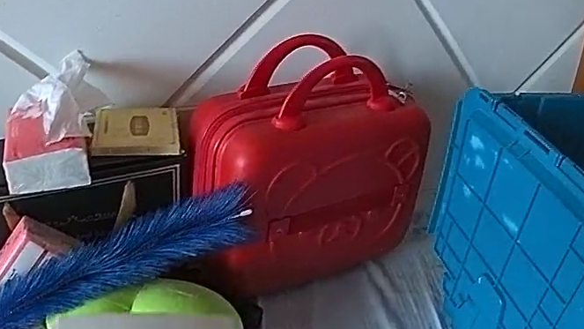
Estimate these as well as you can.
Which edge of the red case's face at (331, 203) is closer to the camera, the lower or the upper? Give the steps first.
Normal (right, down, forward): [0.54, 0.46, -0.71]
Result: Upper
